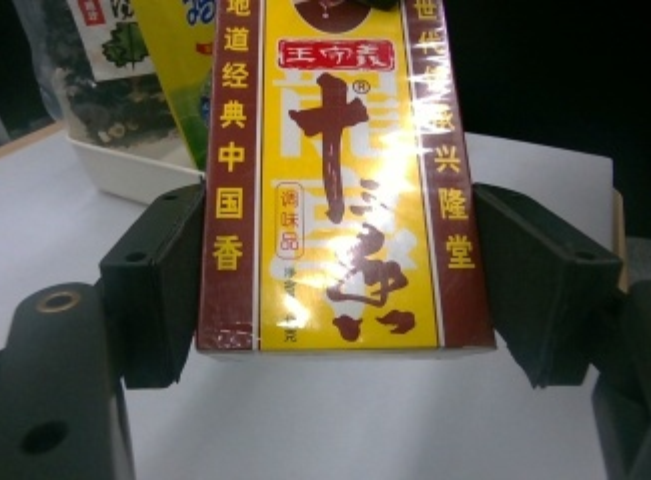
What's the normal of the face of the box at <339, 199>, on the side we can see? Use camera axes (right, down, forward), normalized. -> (0.08, -0.33, -0.94)
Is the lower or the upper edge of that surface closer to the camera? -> lower
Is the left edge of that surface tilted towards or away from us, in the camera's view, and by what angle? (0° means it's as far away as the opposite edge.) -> 7° towards
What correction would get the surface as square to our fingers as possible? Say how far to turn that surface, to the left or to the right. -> turn it 4° left
